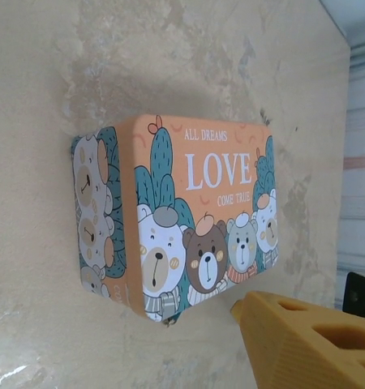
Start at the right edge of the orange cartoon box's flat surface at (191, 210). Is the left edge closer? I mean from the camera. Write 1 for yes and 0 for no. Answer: 1
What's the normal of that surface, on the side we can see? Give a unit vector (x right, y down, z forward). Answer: [0.78, -0.01, -0.63]
